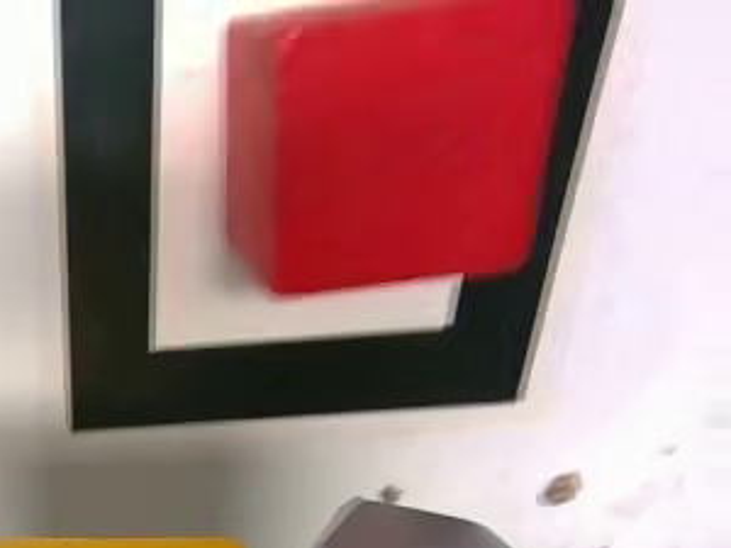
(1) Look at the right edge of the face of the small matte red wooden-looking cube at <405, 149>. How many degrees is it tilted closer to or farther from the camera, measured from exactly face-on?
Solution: Farther from the camera by 18 deg.
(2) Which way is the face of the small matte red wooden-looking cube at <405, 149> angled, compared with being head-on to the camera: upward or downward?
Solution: Downward.
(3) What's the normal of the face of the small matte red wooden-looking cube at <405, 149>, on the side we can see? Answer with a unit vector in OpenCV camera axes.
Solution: [0.28, 0.32, -0.90]
